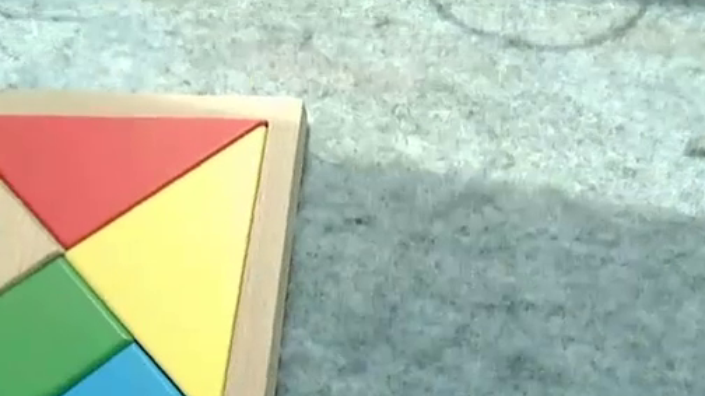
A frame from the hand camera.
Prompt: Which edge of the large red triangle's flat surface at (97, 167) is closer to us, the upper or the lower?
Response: the lower edge

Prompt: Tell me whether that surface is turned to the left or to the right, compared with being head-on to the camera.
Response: to the left

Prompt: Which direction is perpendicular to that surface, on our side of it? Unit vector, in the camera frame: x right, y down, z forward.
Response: (-0.09, -0.61, -0.79)

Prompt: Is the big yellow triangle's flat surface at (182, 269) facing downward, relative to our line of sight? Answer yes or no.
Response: no

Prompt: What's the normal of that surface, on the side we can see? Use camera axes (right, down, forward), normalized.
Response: (-0.06, -0.61, -0.79)

